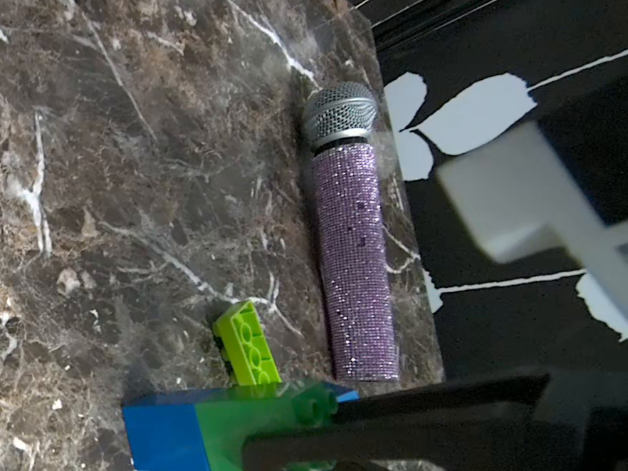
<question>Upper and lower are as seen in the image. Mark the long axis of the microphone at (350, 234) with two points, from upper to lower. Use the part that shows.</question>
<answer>(334, 85) and (365, 380)</answer>
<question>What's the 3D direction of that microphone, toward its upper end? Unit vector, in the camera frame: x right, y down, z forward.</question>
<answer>[-0.12, -0.95, 0.28]</answer>
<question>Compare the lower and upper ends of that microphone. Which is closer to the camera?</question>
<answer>The lower end.</answer>
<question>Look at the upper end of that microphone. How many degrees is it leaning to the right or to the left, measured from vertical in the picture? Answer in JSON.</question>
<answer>{"direction": "left", "degrees": 6}</answer>
